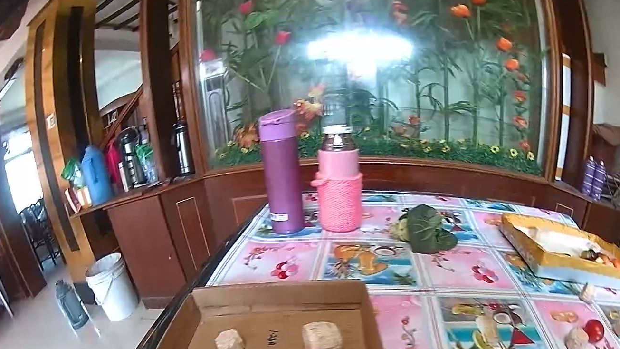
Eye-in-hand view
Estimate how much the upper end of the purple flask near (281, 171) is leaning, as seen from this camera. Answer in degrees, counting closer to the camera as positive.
11
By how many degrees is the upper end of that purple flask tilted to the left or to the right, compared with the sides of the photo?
8° left
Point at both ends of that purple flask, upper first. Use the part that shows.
(273, 111) and (290, 233)
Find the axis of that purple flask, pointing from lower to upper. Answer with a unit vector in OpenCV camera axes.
(-0.10, -0.97, -0.21)
